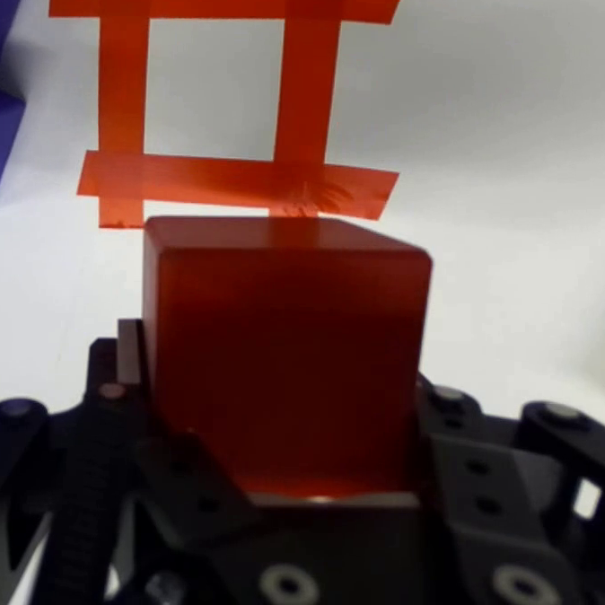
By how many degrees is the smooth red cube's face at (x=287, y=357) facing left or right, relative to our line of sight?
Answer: right by 14°
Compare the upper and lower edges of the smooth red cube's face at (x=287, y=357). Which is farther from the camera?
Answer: lower
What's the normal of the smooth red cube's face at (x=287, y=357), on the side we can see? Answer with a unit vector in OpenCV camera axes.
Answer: x=0.25, y=0.25, z=-0.93
